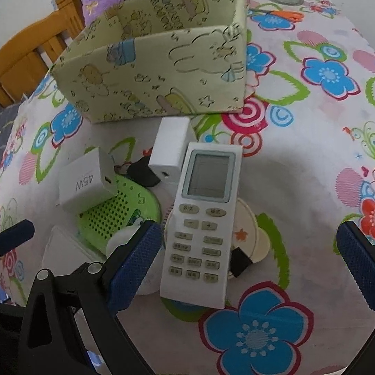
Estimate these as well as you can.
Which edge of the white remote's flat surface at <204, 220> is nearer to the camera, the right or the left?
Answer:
Right
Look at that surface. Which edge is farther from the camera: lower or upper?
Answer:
Upper
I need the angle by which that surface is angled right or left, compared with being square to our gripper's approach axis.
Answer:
1° left
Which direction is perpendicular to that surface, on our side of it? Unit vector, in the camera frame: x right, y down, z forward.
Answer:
x=-0.27, y=-0.36, z=-0.89
